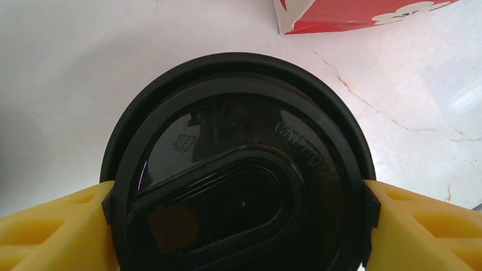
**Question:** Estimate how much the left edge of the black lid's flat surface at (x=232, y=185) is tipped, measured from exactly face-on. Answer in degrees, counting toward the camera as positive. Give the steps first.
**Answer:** Normal (right, down, forward): x=0.07, y=0.08, z=-0.99
Result: 3

